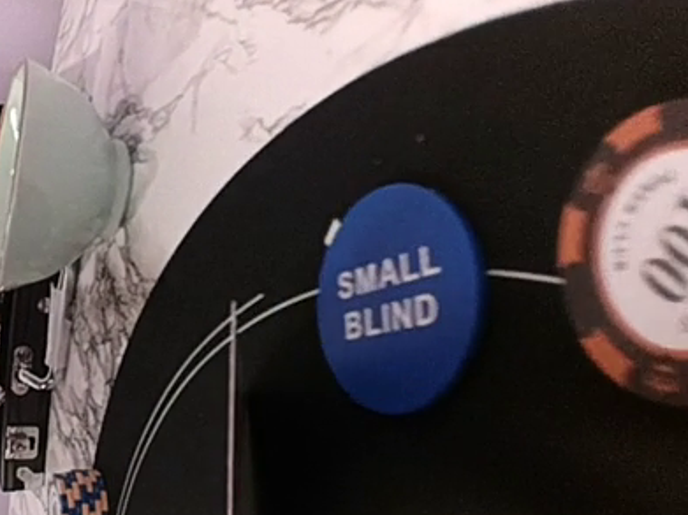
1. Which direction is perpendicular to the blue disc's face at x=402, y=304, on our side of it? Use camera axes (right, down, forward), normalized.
(-0.77, -0.11, -0.63)
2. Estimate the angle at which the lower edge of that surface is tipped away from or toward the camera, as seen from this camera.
toward by 6°
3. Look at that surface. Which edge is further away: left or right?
left
